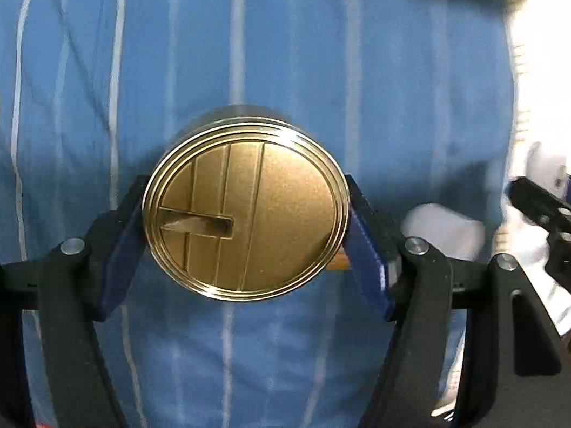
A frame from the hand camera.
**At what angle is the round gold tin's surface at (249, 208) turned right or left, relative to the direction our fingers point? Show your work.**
Normal (right, down, forward): [0.16, 0.41, -0.90]
Fingers: [-0.13, -0.59, 0.80]
Result: right by 1°

